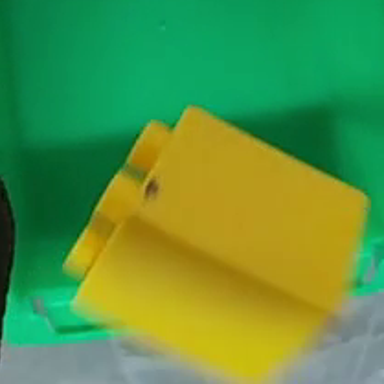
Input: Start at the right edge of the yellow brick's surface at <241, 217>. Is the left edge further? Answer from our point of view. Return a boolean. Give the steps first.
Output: Normal (right, down, forward): (0.20, -0.25, -0.95)
Result: false
